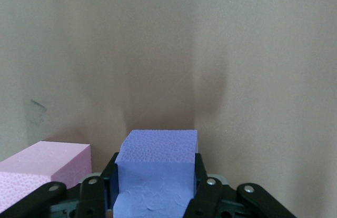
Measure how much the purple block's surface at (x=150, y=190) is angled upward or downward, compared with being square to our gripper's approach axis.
2° up.

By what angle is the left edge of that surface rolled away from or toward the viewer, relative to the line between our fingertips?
3° away.

